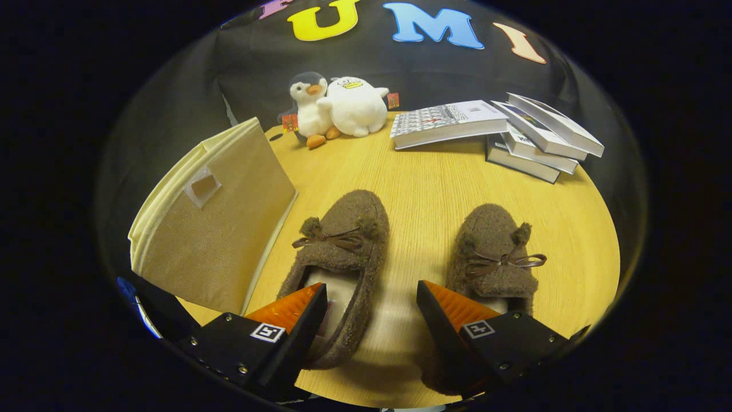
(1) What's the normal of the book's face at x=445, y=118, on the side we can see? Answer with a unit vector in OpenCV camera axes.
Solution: [-0.43, -0.65, -0.63]
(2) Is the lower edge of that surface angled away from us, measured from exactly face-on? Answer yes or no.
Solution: no
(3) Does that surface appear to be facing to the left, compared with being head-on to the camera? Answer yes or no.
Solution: yes
